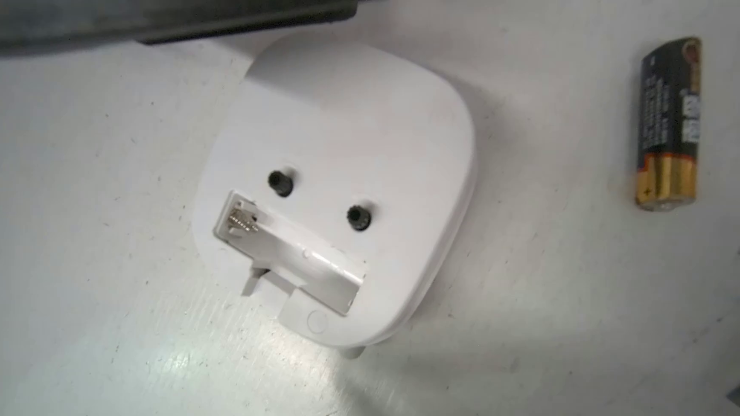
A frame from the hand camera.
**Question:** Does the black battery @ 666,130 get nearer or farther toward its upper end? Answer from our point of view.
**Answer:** farther

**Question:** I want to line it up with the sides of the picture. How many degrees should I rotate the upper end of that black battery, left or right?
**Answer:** turn it left by 2°

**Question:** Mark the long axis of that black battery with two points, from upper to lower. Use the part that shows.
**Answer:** 669,41 and 664,210

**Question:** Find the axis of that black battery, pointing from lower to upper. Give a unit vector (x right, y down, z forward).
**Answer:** [0.11, -0.95, 0.28]

